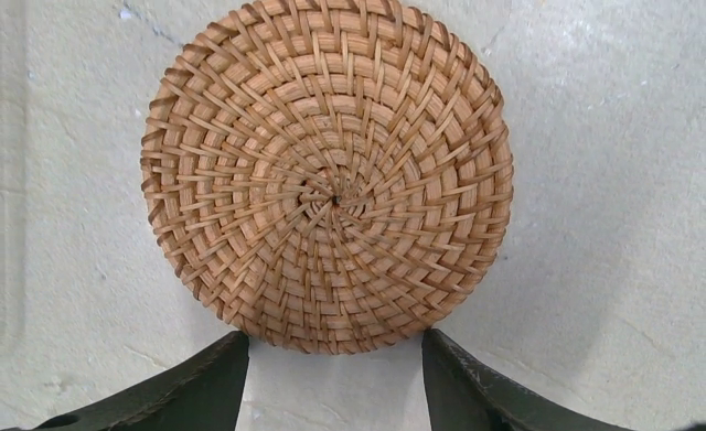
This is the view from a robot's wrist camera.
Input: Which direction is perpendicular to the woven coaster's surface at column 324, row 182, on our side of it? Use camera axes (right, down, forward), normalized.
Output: (-0.03, 0.22, -0.98)
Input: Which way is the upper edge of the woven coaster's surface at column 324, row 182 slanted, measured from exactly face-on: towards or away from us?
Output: Towards
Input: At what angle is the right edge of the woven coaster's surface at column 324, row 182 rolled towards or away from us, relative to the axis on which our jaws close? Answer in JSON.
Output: {"direction": "towards", "degrees": 2}
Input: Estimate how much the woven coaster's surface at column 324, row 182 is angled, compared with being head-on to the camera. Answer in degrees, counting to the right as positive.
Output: -5
